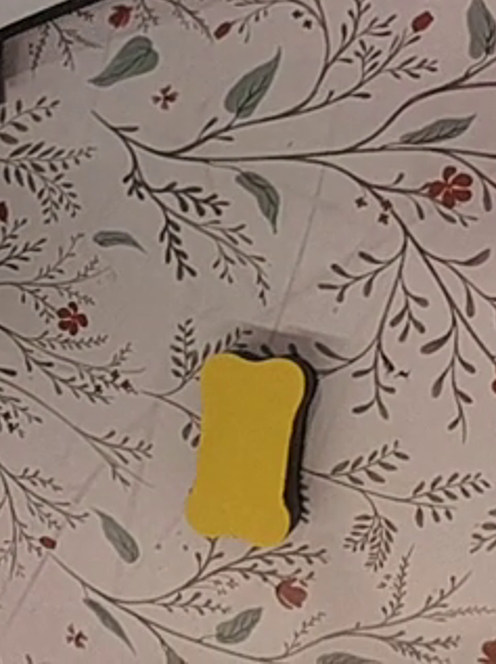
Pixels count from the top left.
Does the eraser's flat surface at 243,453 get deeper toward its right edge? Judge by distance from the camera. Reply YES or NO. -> NO
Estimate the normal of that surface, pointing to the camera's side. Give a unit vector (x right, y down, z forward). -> x=-0.30, y=-0.04, z=-0.95
